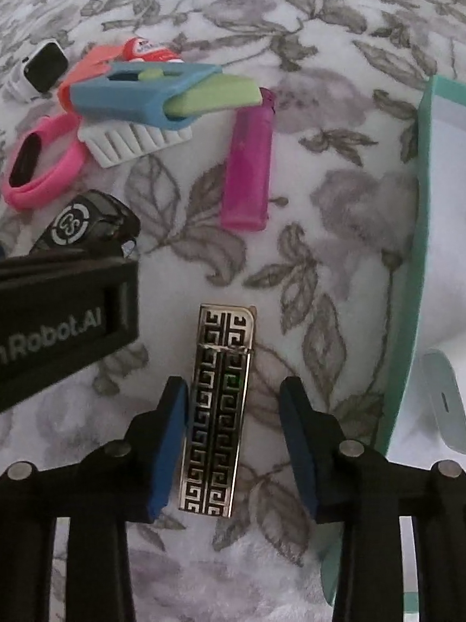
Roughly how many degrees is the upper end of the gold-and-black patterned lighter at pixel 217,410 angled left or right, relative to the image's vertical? Right by 7 deg
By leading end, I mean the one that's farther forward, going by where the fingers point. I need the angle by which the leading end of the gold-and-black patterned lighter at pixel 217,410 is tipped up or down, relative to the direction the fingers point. Up by 66 deg
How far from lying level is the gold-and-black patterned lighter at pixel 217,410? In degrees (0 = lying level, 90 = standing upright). 1 deg
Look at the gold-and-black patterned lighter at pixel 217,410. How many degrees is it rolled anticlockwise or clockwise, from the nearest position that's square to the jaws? Clockwise by 7 deg
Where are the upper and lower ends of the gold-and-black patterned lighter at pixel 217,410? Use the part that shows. 230,304 and 204,516
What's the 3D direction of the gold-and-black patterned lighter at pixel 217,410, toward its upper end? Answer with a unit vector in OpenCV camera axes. [0.12, -0.98, 0.13]
